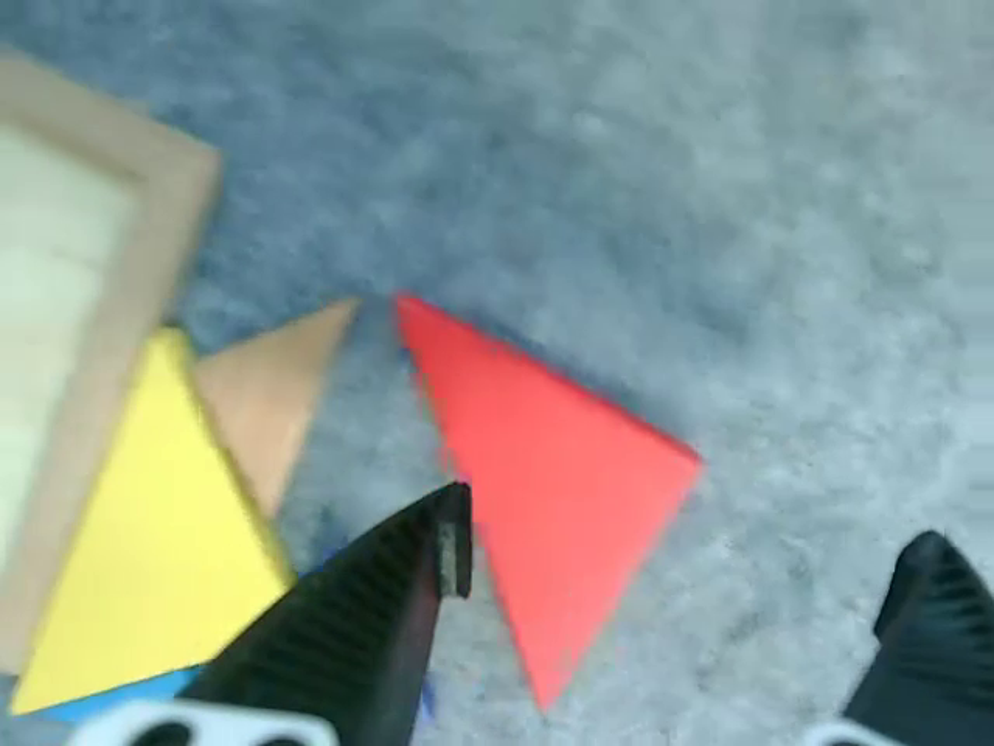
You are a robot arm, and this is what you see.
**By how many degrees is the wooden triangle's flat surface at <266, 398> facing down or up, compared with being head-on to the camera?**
15° down

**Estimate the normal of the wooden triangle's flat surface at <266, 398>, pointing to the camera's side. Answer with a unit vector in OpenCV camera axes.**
(0.02, 0.22, -0.98)

